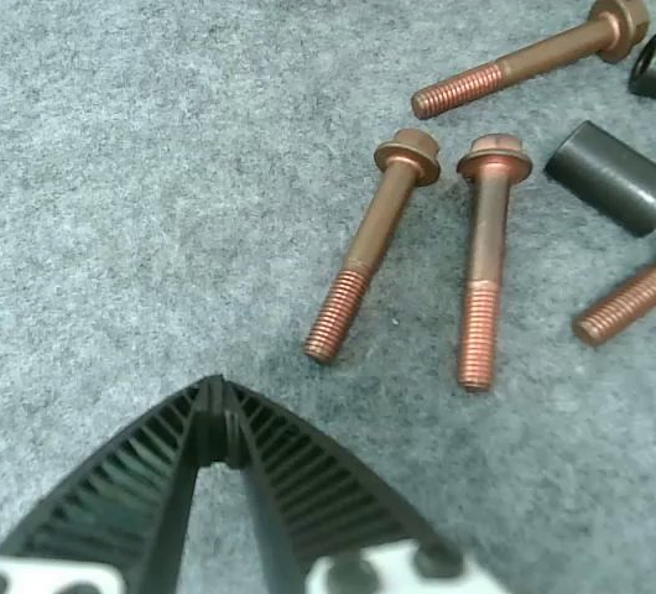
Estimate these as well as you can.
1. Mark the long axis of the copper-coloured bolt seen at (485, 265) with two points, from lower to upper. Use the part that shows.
(473, 390) and (499, 134)
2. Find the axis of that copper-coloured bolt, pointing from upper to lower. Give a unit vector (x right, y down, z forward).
x=-0.16, y=0.95, z=-0.27
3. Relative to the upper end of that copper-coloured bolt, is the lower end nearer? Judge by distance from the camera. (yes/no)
yes
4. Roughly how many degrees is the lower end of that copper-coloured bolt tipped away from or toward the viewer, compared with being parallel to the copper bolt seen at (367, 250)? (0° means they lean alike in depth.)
away by 5°
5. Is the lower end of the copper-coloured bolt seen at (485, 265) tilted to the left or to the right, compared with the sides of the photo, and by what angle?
left by 6°
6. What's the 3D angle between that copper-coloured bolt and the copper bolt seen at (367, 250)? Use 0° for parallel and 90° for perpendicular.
15°
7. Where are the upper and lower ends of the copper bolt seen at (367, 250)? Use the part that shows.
(423, 132) and (315, 359)
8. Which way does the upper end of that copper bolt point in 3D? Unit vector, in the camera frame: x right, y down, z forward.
x=0.41, y=-0.86, z=0.29
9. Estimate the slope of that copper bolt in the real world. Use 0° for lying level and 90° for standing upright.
2°
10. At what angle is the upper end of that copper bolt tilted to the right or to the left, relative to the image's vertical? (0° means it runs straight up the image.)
right by 25°
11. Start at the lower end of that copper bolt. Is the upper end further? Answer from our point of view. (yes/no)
yes
